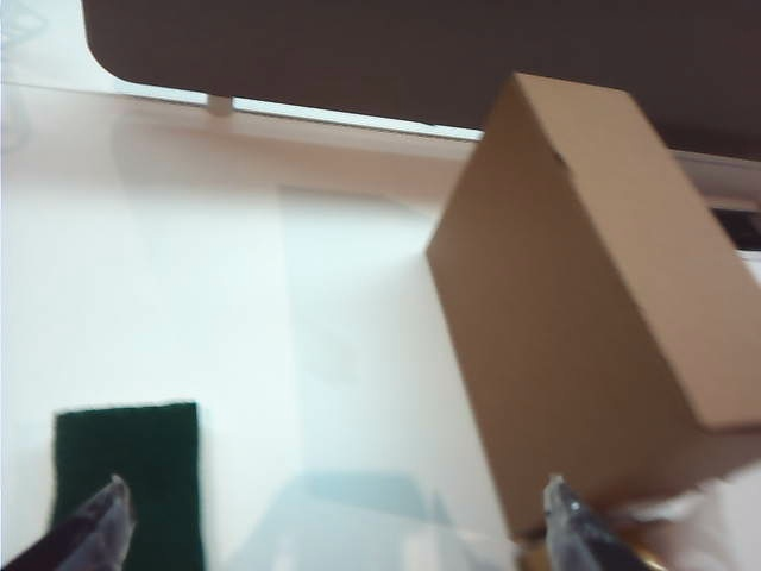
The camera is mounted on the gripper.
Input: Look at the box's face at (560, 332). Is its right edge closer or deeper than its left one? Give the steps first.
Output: Normal (right, down, forward): (-0.95, -0.02, -0.32)
Result: Closer.
